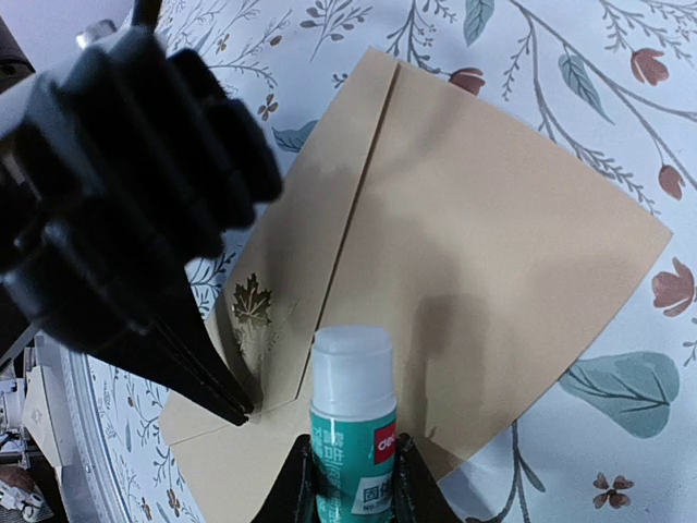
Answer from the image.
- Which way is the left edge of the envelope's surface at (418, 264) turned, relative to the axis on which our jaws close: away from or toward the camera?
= Away.
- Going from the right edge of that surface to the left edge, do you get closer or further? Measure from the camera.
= Further.
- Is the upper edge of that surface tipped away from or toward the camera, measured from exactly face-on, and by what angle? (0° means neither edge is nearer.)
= Away by 6 degrees.
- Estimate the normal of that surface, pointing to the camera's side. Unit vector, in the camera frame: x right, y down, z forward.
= (-0.59, -0.10, -0.80)
